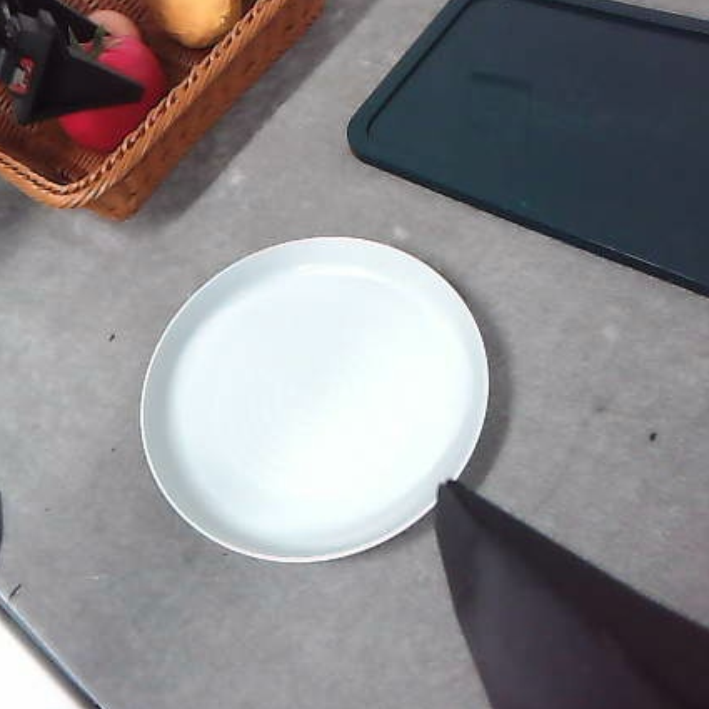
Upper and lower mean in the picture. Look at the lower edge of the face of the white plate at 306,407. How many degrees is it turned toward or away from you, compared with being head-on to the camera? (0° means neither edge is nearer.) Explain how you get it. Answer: Normal (right, down, forward): x=-0.19, y=-0.45, z=-0.87
Result: Toward by 23 deg
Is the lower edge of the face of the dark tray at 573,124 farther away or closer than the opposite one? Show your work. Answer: Normal (right, down, forward): x=-0.19, y=-0.46, z=-0.87
Result: Closer
